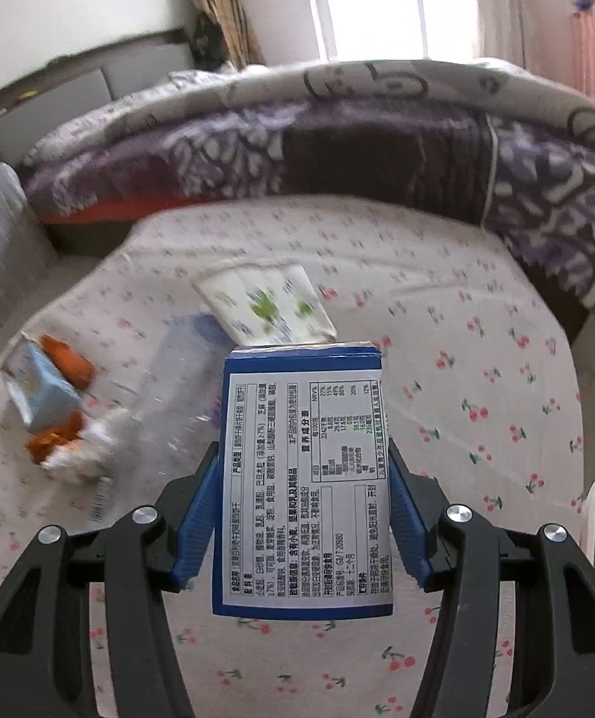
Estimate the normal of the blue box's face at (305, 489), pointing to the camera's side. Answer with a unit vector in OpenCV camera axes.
(-0.07, -0.44, -0.90)
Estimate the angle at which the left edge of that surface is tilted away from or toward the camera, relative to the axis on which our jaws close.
3° away
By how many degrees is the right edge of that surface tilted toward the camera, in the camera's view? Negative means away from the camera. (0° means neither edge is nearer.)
3
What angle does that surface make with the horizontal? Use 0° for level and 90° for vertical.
12°
